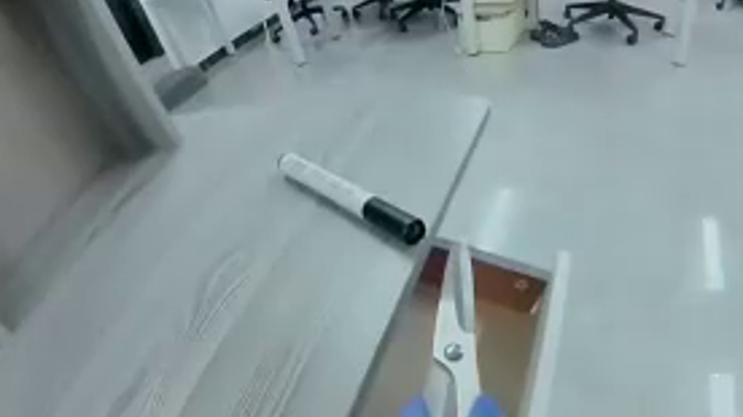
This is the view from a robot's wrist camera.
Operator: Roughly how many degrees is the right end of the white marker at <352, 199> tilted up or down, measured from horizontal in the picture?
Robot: down by 29°
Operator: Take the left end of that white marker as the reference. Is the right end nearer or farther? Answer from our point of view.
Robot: nearer
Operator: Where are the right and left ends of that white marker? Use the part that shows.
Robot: <422, 237> and <279, 159>
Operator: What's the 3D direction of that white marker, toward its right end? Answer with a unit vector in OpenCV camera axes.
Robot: [0.62, 0.34, -0.70]
